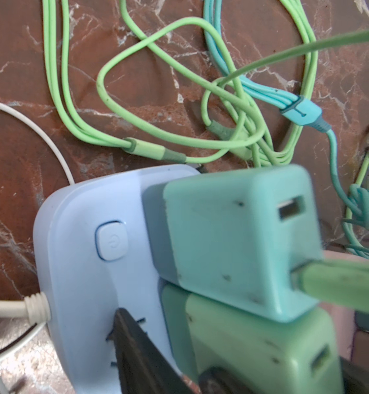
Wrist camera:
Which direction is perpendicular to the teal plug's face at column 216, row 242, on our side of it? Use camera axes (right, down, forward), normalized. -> [-0.56, 0.24, -0.80]
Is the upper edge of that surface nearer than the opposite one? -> yes
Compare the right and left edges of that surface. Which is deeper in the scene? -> left
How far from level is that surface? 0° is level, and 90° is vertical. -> 84 deg
